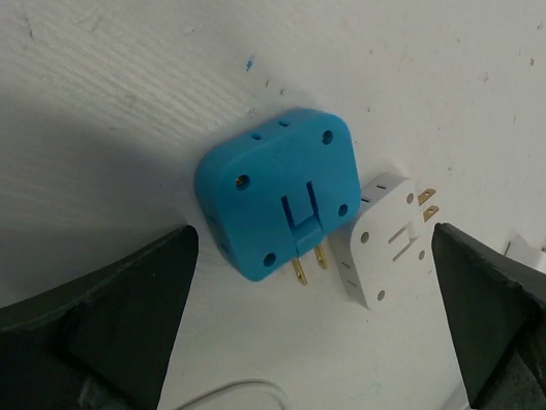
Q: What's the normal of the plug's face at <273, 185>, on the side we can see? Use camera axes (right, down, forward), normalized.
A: x=0.54, y=0.26, z=-0.80
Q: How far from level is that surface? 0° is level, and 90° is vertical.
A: 1°
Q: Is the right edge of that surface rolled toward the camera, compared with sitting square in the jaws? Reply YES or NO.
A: NO
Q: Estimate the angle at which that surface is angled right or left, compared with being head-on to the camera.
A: Right by 34°
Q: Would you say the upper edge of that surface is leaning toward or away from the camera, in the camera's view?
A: Toward
